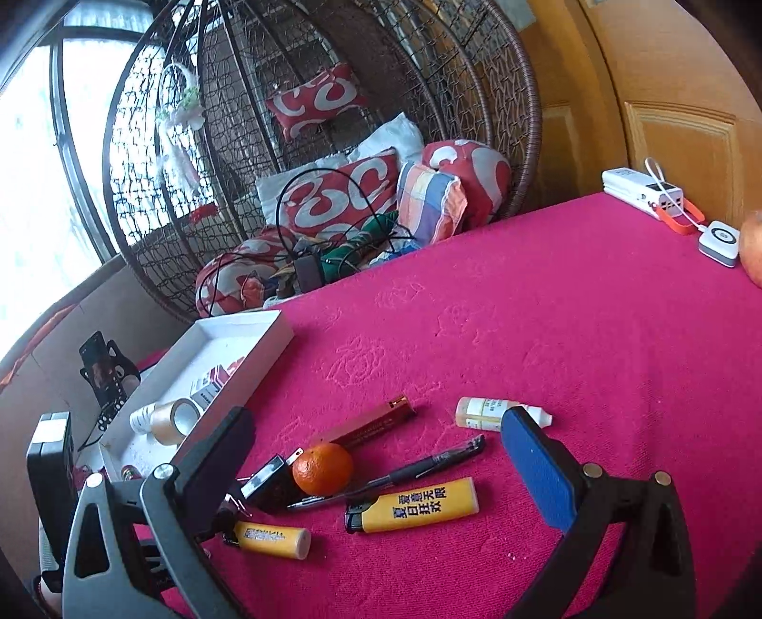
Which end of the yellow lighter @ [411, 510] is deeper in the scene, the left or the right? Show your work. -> Ends: left [344, 520]; right [476, 492]
Axis, right to left (right, down, forward): x=-0.93, y=0.35, z=0.14
Result: left
